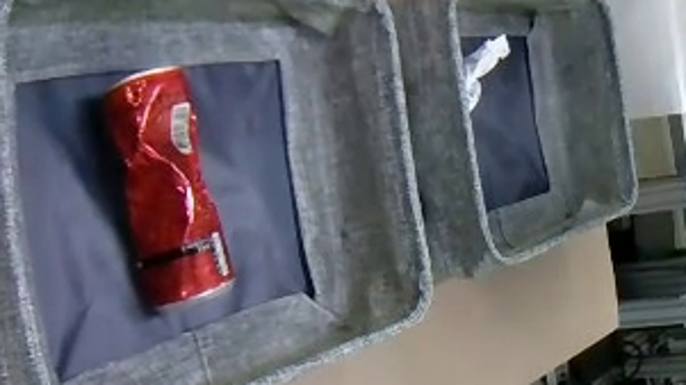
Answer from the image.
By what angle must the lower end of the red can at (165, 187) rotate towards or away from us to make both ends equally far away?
0°.
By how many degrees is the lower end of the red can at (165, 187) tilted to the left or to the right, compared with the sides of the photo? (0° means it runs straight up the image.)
12° right.
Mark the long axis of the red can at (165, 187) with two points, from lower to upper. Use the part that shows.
(194, 301) and (144, 71)
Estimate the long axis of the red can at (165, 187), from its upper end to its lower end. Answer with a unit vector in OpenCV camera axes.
x=0.23, y=0.97, z=0.06
